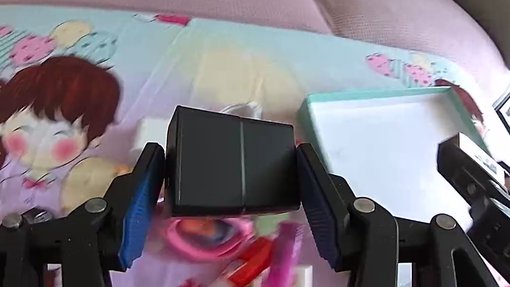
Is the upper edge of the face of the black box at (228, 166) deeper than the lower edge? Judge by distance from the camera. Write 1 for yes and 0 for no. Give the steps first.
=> Normal (right, down, forward): x=0.35, y=-0.27, z=-0.90
Result: 1
